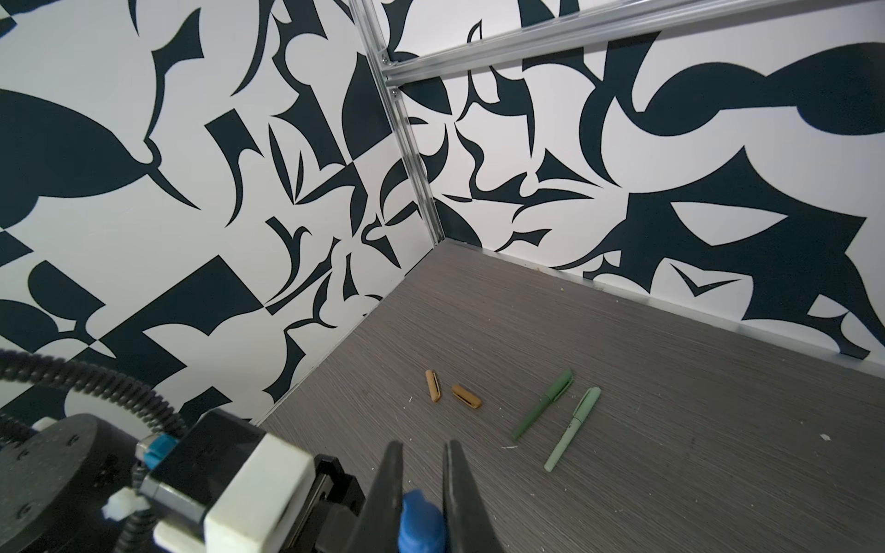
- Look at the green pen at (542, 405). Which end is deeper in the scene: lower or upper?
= upper
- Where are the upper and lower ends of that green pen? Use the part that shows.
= (572, 372) and (512, 438)
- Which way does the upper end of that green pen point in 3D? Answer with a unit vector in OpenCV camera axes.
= x=0.75, y=-0.59, z=0.30
